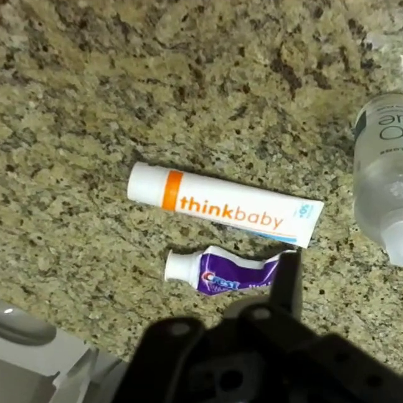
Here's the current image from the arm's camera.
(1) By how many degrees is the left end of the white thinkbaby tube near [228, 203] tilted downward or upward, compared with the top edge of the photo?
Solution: 15° up
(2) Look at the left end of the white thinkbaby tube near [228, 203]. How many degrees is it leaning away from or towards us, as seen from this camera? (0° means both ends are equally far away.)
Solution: 4° towards
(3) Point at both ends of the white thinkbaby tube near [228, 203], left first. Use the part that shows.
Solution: [129, 177] and [317, 227]
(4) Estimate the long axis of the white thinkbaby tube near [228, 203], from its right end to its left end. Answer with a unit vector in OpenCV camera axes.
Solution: (-0.97, -0.26, -0.01)
